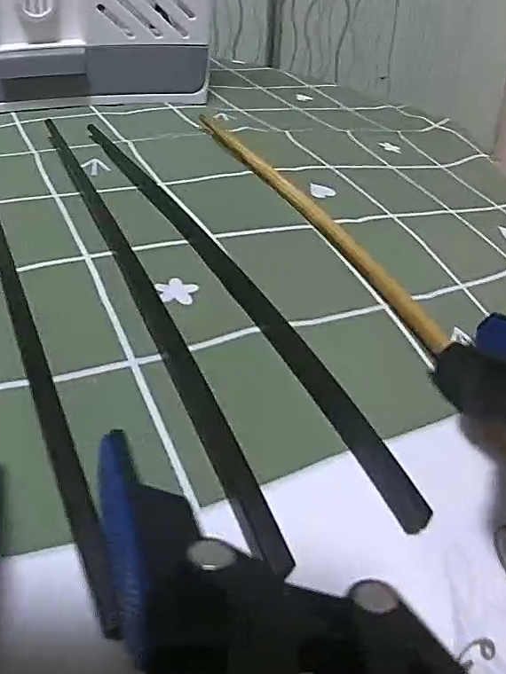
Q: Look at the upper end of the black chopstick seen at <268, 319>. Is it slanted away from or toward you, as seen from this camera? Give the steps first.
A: Ends: upper <89, 126>; lower <423, 528>
Axis, lower to upper (right, down, forward): [-0.52, -0.64, 0.56]
Result: away
